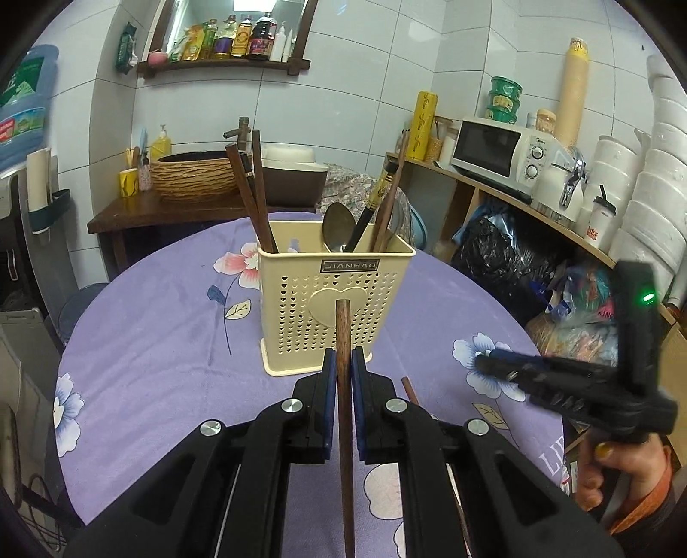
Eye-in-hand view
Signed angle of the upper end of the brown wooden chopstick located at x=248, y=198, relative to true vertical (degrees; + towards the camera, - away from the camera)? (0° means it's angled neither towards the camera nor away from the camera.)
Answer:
6
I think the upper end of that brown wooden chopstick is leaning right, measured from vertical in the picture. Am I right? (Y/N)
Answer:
N
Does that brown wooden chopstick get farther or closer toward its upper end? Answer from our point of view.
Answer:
closer
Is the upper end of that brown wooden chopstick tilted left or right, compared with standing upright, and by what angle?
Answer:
20° left
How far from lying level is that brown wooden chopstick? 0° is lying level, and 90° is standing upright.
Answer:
69°
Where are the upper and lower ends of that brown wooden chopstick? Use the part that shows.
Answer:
x=231, y=144 and x=267, y=252
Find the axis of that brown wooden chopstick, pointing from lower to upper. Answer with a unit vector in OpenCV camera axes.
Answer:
[-0.12, -0.72, -0.69]
